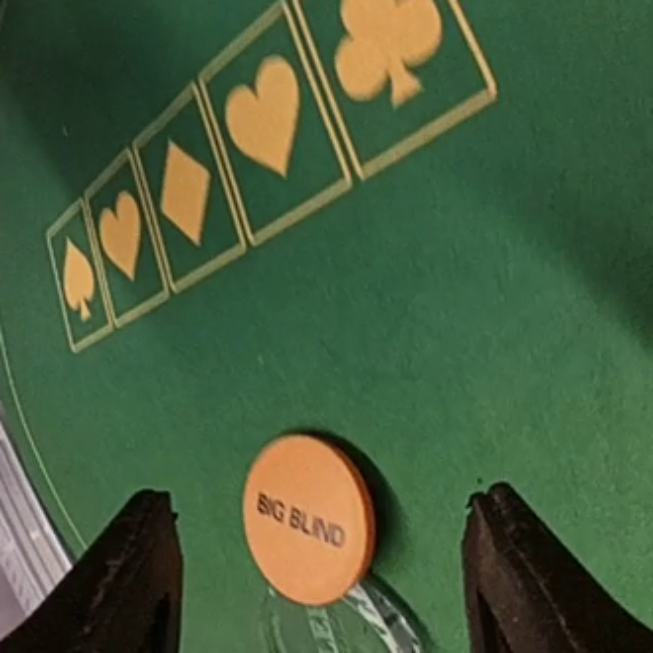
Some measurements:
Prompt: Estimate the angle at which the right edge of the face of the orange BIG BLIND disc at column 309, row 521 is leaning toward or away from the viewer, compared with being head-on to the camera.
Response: toward by 47°

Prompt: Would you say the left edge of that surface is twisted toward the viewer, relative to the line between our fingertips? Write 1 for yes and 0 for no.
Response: 0

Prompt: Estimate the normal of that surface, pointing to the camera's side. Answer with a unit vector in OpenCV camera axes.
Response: (-0.70, -0.03, -0.71)

